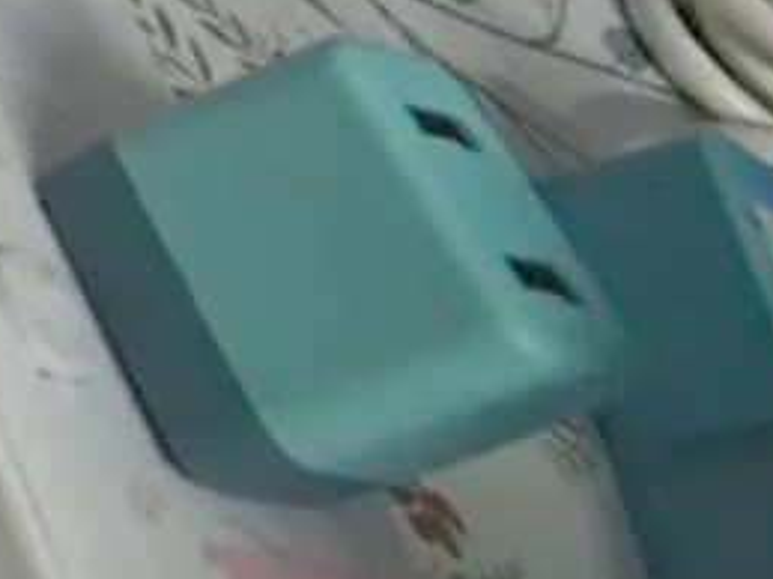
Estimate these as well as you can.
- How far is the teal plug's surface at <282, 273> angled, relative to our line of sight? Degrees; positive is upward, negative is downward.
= 2
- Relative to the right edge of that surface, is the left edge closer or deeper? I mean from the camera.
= deeper
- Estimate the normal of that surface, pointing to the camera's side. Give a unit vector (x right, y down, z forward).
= (-0.48, -0.03, -0.88)
